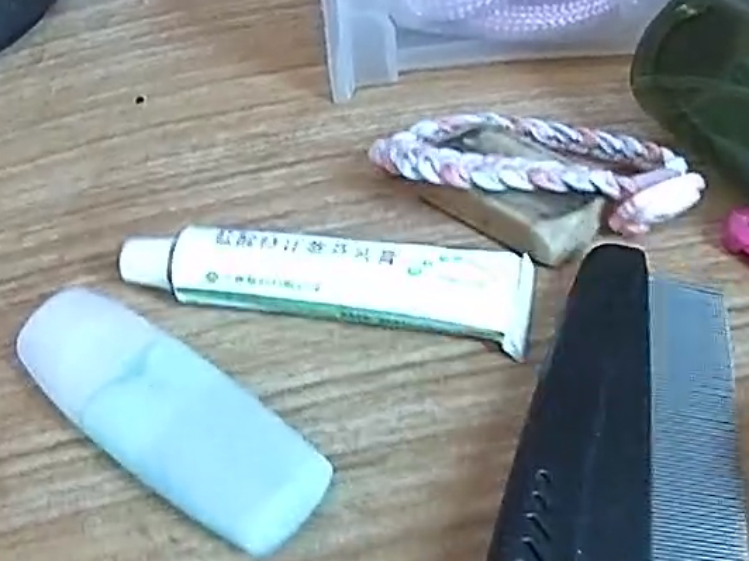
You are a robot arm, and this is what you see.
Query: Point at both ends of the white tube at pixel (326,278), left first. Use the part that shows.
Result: (120,260) and (532,303)
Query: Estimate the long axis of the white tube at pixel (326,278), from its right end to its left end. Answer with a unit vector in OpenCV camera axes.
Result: x=-0.98, y=-0.12, z=0.18
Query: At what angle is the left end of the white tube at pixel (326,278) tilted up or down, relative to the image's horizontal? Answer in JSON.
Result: {"direction": "up", "degrees": 6}
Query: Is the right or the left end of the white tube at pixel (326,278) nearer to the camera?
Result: right
